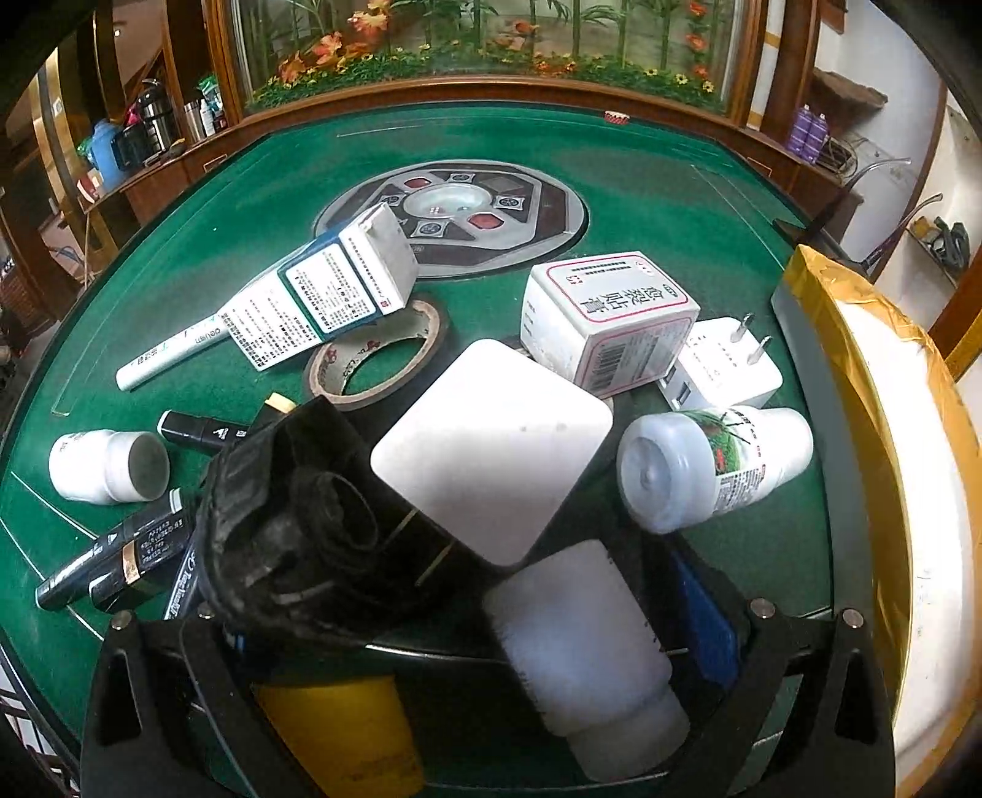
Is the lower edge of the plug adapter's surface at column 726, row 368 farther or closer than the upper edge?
closer
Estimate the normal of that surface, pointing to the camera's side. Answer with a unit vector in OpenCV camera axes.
x=-0.01, y=-0.57, z=-0.82
